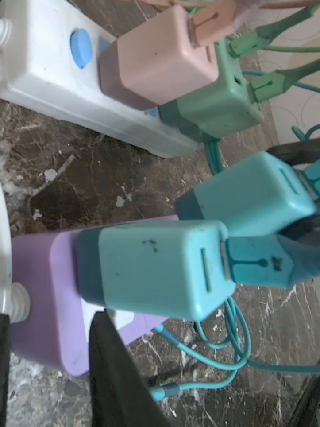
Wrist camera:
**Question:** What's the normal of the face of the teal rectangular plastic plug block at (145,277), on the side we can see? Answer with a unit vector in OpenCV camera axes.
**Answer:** x=-0.34, y=0.10, z=-0.93

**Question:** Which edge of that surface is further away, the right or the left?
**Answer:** the left edge

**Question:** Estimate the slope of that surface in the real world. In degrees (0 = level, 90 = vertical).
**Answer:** 83 degrees

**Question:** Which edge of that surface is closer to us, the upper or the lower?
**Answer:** the upper edge

